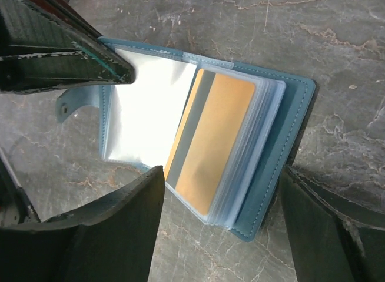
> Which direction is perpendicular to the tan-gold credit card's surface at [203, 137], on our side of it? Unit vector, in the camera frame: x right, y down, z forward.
(-0.74, -0.11, -0.67)
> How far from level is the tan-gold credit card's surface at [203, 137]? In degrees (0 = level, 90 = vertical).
8 degrees.
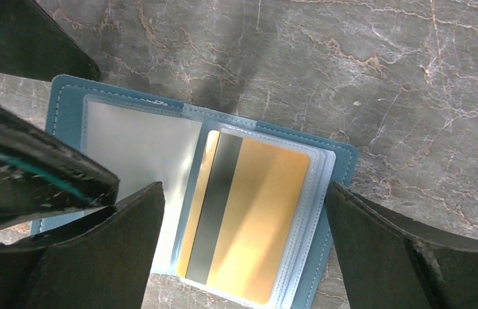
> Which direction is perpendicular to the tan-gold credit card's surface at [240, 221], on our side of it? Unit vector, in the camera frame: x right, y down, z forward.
(-0.18, 0.10, -0.98)
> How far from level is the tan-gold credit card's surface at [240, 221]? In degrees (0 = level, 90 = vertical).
1 degree.
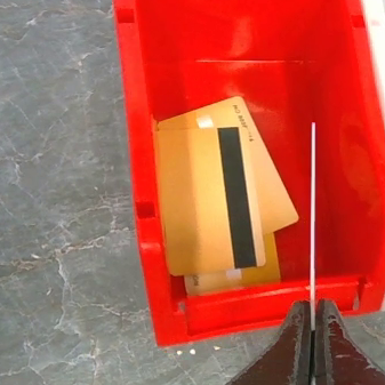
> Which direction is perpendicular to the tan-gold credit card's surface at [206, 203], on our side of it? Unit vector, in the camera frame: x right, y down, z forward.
(0.04, -0.32, -0.94)
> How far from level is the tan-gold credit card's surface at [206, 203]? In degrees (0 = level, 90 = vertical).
3 degrees.
